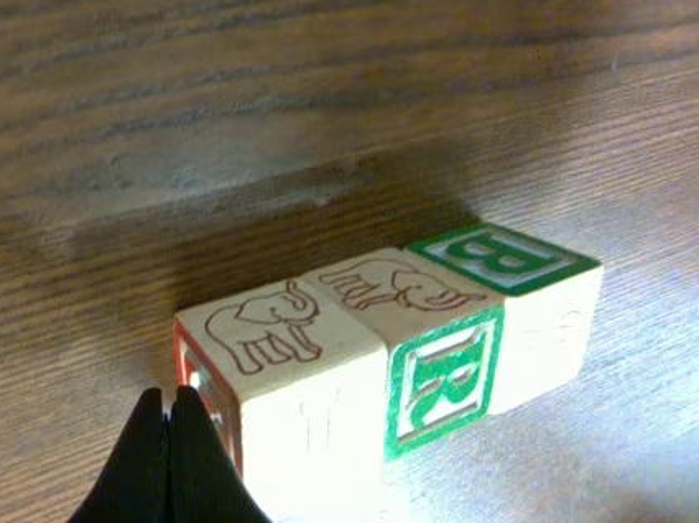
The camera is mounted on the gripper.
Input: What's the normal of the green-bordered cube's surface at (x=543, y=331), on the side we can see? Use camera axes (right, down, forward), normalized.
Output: (0.64, 0.34, -0.69)
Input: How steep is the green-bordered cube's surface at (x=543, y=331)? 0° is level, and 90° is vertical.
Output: 2 degrees.
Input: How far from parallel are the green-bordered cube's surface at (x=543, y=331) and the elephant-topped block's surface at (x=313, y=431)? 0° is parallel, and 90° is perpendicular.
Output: 2 degrees.
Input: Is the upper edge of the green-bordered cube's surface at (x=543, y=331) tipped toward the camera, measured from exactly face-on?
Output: Yes.
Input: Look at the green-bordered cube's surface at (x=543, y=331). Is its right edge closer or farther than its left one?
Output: Farther.
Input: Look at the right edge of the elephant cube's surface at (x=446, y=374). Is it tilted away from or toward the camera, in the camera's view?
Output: Away from the camera.
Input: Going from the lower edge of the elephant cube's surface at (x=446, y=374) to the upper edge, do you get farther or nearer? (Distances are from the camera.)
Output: Nearer.
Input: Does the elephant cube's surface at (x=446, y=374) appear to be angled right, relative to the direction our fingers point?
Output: Yes.
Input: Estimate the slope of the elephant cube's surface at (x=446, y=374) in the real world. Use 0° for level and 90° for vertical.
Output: 3 degrees.
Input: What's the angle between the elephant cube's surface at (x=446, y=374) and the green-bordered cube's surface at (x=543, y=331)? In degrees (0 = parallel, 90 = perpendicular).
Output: 1 degree.
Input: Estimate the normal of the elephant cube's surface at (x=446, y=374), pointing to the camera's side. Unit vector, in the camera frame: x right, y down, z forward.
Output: (0.64, 0.32, -0.70)
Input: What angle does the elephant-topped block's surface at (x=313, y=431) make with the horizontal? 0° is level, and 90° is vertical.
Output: 3 degrees.
